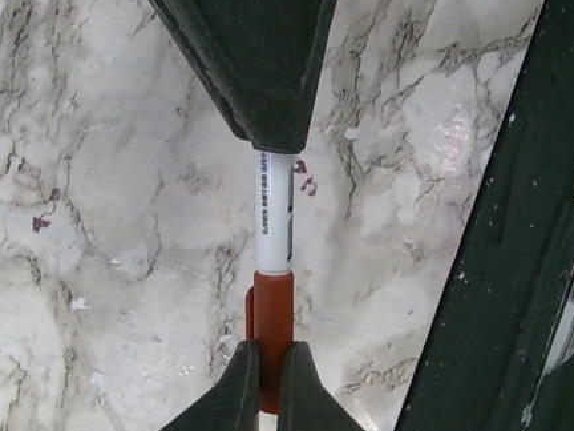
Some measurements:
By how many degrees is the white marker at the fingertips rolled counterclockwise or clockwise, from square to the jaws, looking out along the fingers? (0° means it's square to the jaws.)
1° clockwise
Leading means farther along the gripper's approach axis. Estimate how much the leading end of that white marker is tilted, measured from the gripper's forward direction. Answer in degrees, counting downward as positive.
-61
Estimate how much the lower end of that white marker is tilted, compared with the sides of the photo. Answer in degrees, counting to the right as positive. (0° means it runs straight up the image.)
0
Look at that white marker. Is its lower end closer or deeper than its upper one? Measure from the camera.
deeper
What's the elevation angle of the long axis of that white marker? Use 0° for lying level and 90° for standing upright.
21°
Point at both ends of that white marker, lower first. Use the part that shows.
(273,274) and (273,152)
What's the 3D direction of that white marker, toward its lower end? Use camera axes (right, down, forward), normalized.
(-0.01, 0.97, 0.23)
